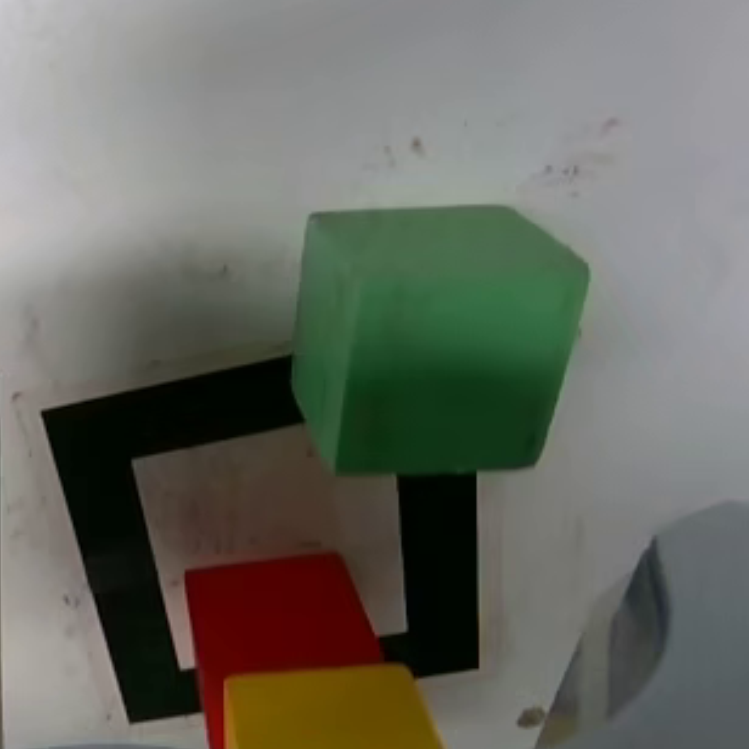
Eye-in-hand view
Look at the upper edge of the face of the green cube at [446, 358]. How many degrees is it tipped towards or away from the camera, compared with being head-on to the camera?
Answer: 23 degrees towards the camera
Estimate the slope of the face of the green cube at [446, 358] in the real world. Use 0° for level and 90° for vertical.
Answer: 3 degrees
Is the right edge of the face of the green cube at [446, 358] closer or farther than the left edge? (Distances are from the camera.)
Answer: farther
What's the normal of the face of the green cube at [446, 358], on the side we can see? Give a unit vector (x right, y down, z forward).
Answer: x=0.28, y=0.38, z=-0.88
